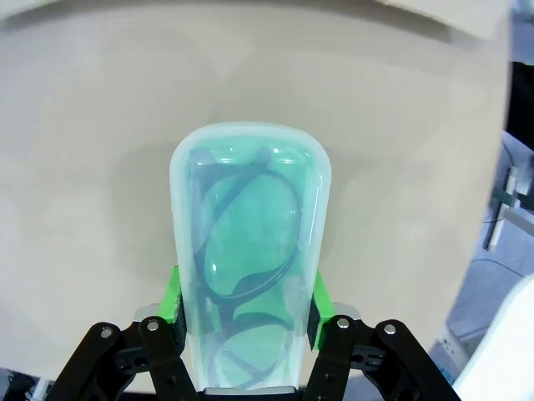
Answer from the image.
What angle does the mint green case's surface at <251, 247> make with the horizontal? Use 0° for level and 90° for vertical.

11°

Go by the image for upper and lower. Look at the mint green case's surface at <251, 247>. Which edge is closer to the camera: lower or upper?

Upper

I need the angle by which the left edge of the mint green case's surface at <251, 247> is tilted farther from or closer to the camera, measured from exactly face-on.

Closer by 1°

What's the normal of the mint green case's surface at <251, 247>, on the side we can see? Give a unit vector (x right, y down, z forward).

x=0.07, y=0.22, z=-0.97

